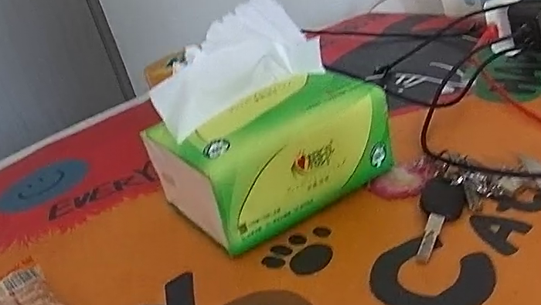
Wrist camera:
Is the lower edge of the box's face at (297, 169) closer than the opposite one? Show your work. Normal (right, down, forward): x=0.54, y=0.24, z=-0.80
Result: No
